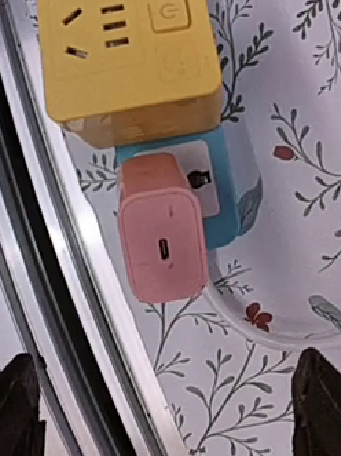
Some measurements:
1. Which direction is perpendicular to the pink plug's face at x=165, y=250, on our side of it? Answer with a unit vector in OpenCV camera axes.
x=0.05, y=0.40, z=-0.92
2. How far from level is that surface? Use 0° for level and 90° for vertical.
23 deg
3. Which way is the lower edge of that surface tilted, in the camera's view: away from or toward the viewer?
Away from the viewer
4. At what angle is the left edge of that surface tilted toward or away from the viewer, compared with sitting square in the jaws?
Toward the viewer by 2 deg
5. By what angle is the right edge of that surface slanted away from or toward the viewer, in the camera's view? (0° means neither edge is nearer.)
Away from the viewer by 3 deg
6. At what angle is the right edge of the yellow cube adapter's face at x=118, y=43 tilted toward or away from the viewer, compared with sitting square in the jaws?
Toward the viewer by 6 deg
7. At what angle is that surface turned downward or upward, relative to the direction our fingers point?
Upward by 35 deg
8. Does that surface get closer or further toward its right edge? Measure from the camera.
Closer
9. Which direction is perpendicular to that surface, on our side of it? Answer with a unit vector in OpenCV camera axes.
x=-0.09, y=0.02, z=-1.00
